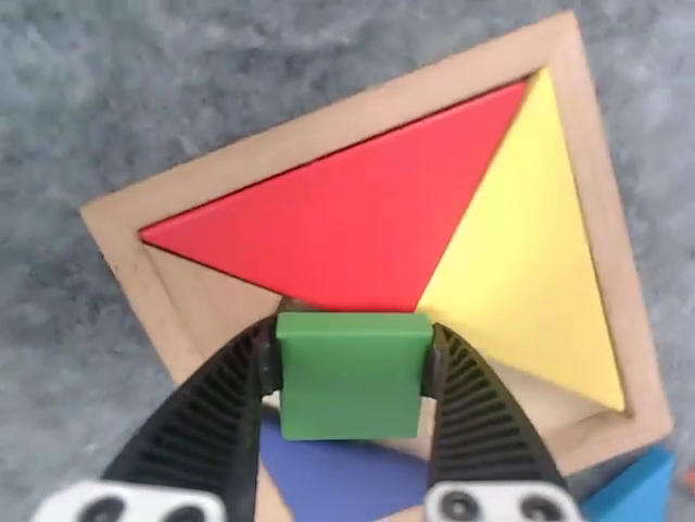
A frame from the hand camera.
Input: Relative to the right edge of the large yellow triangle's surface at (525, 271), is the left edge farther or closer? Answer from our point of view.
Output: Closer.
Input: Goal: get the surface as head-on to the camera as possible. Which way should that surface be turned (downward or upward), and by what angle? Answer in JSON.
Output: {"turn": "up", "degrees": 18}
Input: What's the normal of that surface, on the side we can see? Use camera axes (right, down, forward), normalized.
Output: x=0.07, y=0.26, z=-0.96
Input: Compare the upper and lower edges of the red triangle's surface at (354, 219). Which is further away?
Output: Lower.
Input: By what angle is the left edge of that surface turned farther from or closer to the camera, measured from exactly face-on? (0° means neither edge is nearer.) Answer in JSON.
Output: {"direction": "closer", "degrees": 5}
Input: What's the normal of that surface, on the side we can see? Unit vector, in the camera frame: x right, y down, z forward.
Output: x=0.07, y=0.25, z=-0.97
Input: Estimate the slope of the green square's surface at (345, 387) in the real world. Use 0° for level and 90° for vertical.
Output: 9 degrees.
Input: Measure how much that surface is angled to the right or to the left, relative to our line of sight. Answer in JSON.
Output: {"direction": "right", "degrees": 2}
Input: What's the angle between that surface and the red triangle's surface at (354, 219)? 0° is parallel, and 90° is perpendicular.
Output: 10 degrees.
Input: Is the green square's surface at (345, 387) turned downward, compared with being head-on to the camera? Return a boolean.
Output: True
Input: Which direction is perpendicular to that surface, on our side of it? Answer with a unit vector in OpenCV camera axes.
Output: x=0.02, y=0.41, z=-0.91
